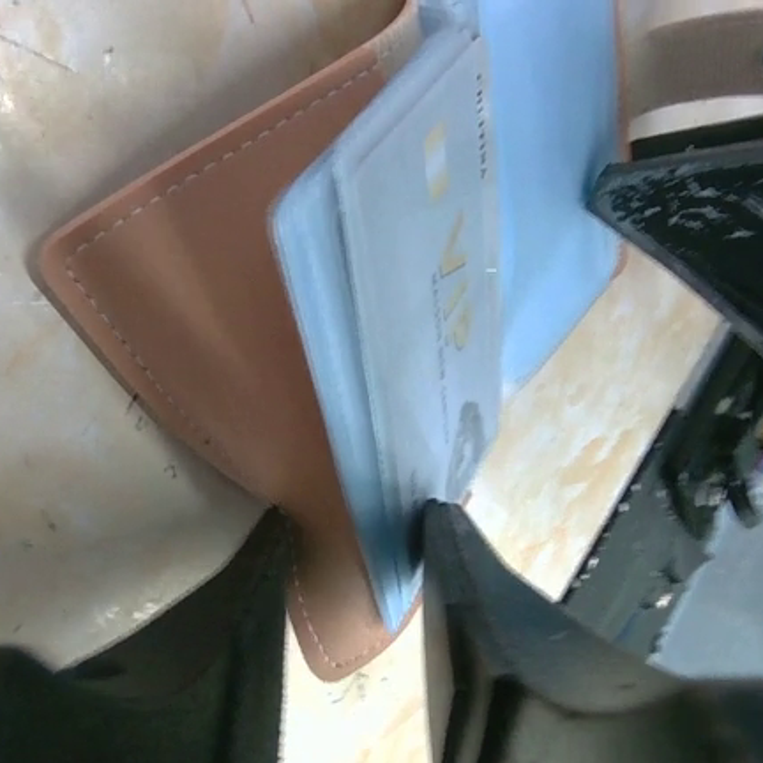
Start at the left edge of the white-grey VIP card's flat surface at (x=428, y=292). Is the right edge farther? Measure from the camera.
yes
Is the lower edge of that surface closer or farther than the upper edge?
farther
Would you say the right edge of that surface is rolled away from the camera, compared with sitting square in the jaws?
yes
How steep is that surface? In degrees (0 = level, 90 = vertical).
15°
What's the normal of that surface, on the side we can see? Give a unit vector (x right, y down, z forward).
[0.88, 0.19, -0.44]
